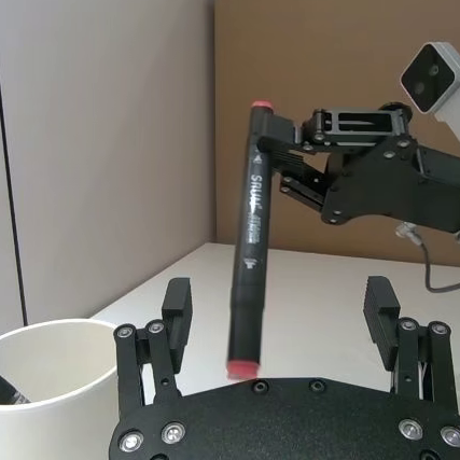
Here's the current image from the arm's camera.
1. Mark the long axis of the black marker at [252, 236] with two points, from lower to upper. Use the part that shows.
[244, 378] and [260, 101]
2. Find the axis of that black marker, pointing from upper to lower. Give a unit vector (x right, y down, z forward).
x=-0.08, y=0.85, z=-0.51
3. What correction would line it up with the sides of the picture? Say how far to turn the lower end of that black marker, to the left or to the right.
Turn it 3 degrees to the right
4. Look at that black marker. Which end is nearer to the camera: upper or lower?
The lower end
